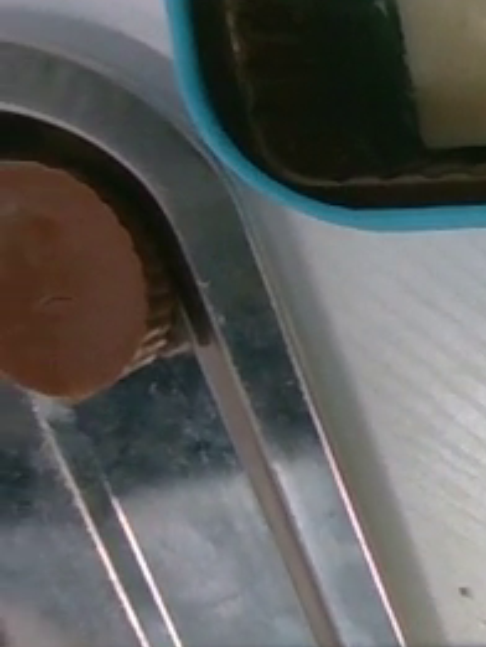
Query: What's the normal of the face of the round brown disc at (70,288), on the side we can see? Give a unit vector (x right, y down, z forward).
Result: [-0.30, 0.14, -0.94]
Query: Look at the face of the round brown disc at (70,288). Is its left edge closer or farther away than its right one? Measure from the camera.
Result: farther away
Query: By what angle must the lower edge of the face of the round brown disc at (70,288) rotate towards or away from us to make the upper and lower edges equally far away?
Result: turn it 7° towards us
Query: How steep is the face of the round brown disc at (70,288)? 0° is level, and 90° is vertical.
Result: 5°
